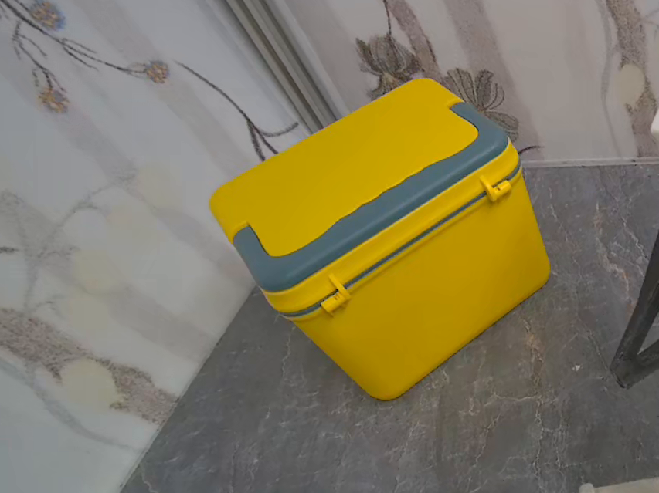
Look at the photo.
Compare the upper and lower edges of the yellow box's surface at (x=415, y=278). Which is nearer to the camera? Upper.
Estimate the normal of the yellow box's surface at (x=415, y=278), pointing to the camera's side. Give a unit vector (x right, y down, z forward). (0.20, 0.37, -0.91)
